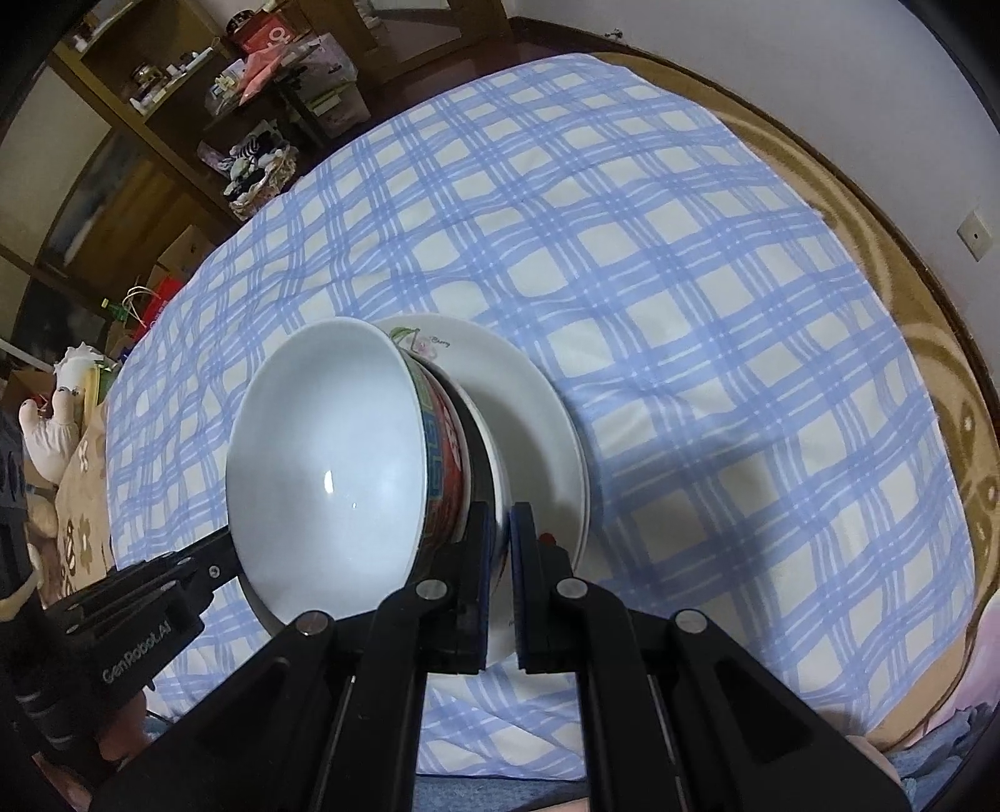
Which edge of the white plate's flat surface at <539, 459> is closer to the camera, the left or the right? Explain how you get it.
Normal (right, down, forward): (-0.50, -0.13, -0.86)
Result: The right edge
